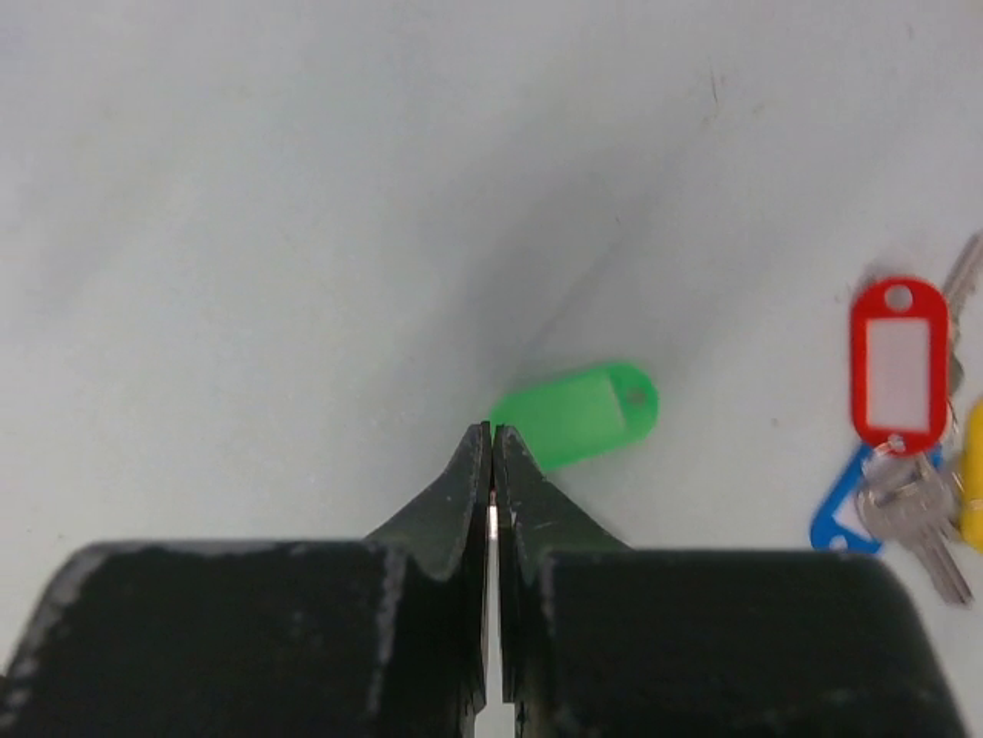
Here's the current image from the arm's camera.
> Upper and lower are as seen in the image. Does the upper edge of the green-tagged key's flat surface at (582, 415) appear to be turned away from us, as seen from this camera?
No
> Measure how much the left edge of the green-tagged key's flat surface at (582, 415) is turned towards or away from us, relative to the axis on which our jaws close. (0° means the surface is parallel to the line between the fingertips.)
Towards by 5°
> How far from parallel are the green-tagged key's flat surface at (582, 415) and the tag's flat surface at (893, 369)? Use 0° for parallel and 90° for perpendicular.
38°
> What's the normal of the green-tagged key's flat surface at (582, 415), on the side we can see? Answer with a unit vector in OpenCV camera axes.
x=0.07, y=0.09, z=-0.99
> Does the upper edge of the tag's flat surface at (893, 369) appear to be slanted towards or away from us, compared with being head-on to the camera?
Towards
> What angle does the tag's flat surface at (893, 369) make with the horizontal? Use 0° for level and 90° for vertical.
36°
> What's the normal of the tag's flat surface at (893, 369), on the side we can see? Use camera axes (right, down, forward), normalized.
x=-0.56, y=0.14, z=-0.82
